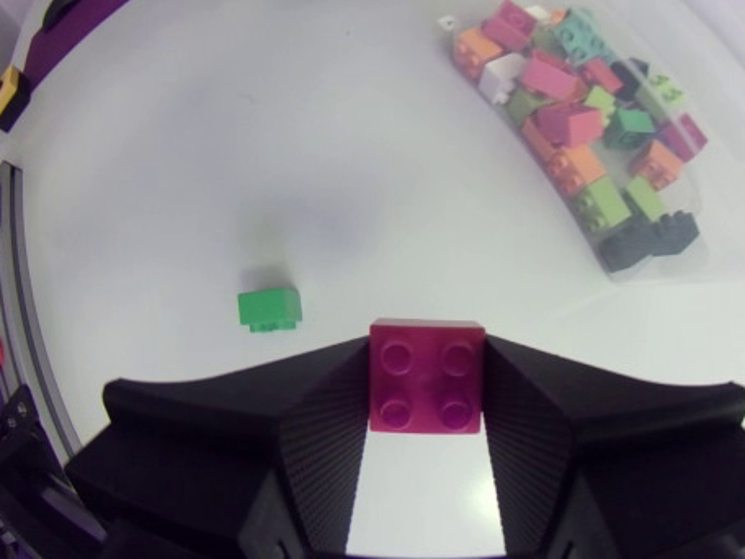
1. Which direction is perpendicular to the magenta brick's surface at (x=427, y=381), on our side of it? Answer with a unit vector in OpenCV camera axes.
(-0.12, 0.02, -0.99)
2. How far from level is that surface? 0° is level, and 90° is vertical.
9°
